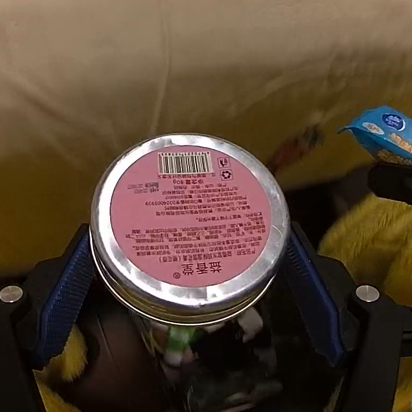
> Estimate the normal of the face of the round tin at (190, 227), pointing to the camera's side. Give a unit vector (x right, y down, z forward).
[0.14, -0.47, -0.87]
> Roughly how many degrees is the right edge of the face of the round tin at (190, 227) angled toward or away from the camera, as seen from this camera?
6° away
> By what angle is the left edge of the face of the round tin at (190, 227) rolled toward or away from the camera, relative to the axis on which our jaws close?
5° toward
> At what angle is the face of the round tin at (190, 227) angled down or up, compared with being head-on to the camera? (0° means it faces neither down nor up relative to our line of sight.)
24° up
